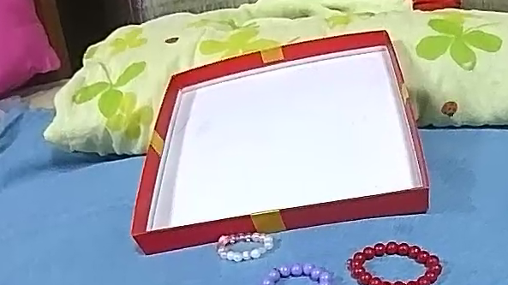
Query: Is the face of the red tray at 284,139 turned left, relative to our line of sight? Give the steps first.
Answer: Normal (right, down, forward): x=-0.28, y=-0.72, z=-0.64
Result: yes
